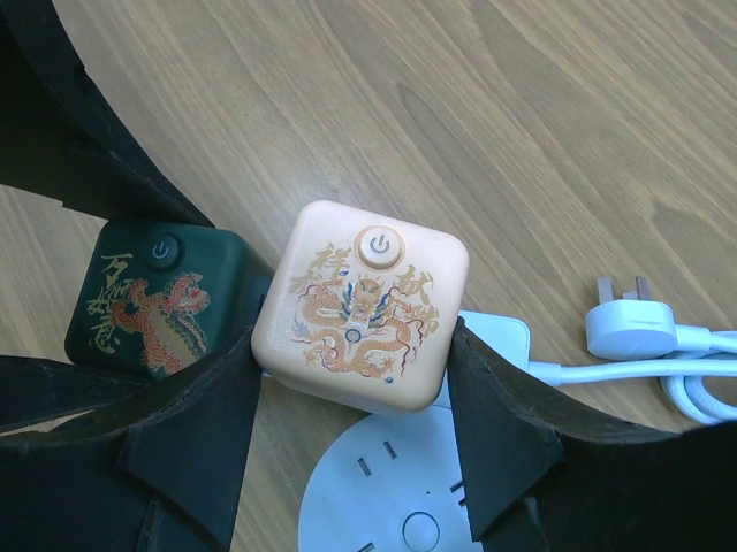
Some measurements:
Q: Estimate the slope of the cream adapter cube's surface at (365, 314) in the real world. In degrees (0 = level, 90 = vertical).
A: 6°.
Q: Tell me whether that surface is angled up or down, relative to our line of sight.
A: Up.
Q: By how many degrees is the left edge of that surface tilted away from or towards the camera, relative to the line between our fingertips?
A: Towards the camera by 3°.
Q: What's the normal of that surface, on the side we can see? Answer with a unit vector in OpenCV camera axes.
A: (0.03, -0.27, -0.96)
